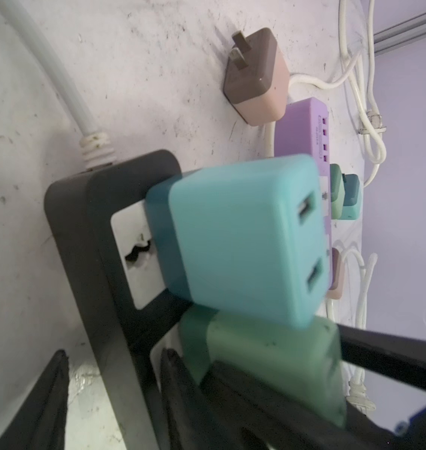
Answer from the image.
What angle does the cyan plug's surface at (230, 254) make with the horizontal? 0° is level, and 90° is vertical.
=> 89 deg
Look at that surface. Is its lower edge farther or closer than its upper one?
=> farther
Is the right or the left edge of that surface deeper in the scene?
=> the left edge
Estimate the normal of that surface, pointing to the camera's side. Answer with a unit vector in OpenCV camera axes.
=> [-0.47, 0.38, -0.80]
